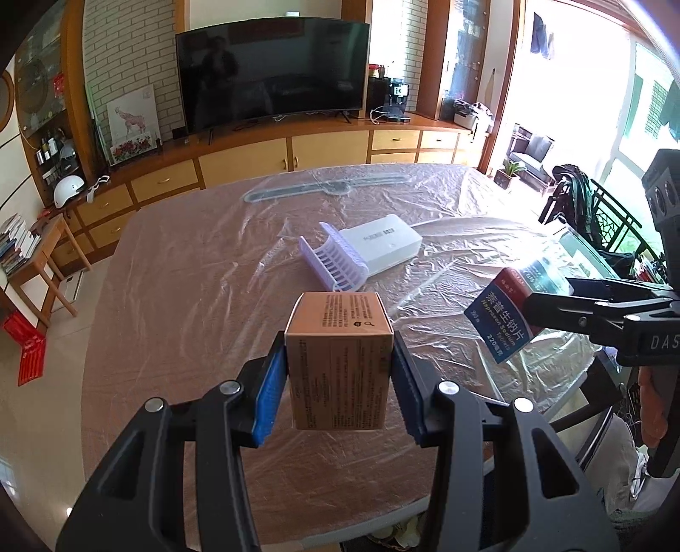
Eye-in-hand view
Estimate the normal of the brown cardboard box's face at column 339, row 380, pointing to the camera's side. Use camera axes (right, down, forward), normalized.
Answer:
[0.02, 0.27, -0.96]
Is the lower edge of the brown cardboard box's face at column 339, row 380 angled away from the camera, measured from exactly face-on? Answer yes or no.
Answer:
Yes.
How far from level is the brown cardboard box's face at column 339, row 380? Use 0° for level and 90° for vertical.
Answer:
57 degrees.
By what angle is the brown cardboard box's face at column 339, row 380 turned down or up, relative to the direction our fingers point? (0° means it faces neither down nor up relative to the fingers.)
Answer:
1 degree down.
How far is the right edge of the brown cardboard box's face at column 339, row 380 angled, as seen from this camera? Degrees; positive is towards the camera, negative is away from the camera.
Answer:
-2
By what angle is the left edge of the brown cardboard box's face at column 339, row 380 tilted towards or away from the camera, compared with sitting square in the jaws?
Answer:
0 degrees.
